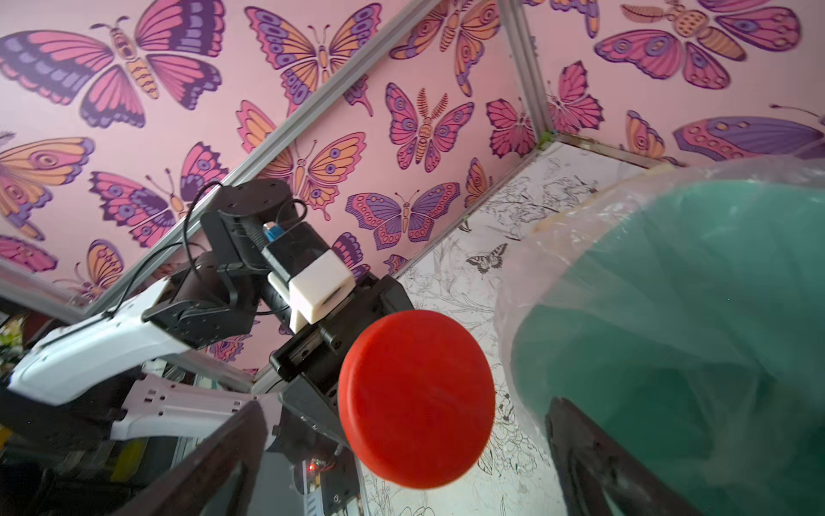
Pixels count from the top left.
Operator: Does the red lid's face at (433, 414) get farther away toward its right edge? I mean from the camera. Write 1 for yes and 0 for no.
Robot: 1
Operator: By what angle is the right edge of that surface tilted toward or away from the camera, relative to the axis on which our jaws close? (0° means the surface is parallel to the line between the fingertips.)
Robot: 19° away
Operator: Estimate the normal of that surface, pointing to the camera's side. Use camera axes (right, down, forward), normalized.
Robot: [0.34, -0.20, -0.92]
